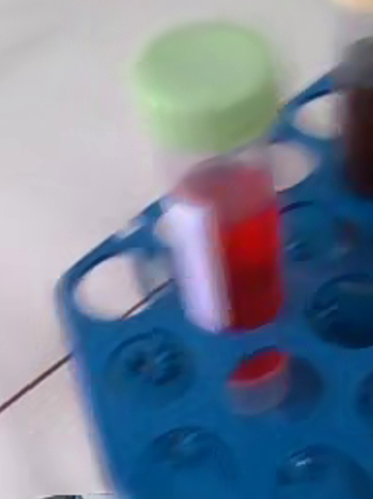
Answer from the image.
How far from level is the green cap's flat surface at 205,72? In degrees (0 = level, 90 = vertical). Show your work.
Normal (right, down, forward): x=-0.08, y=-0.63, z=-0.78
Up: x=-0.14, y=-0.73, z=-0.67
Result: 9°.
